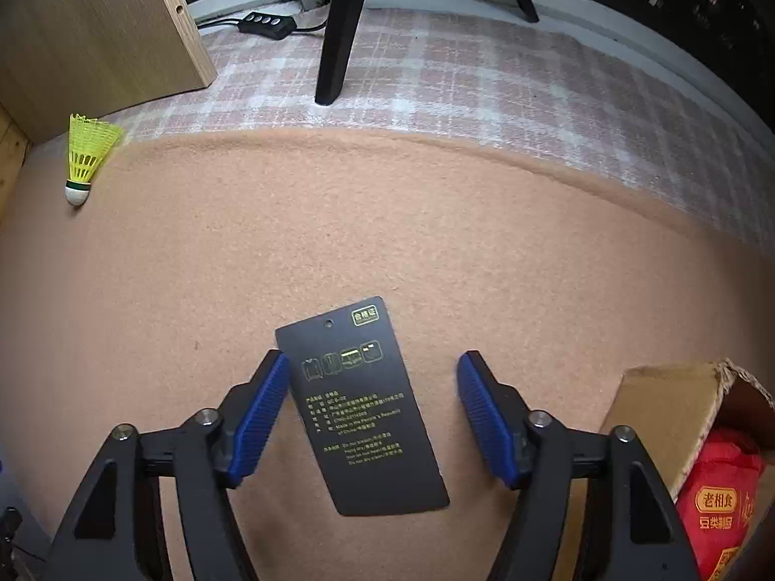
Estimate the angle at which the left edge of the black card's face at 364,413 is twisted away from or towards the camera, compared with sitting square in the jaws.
8° away
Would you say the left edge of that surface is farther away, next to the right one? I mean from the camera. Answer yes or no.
Yes
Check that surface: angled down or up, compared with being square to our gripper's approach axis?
Up
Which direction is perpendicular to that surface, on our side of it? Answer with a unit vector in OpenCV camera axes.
[-0.08, -0.16, -0.98]
